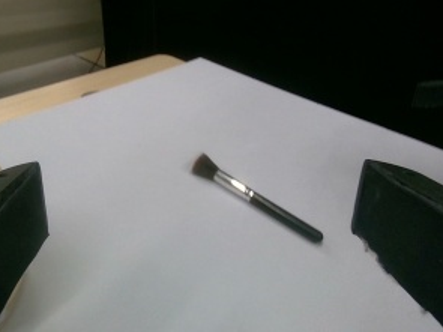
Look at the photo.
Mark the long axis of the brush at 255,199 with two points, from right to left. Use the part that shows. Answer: 321,240 and 196,162
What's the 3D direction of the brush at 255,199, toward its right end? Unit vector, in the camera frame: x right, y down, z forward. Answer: (0.79, 0.48, -0.39)
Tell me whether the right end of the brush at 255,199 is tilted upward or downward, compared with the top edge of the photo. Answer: downward
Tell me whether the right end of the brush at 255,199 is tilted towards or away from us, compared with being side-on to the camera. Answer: towards us
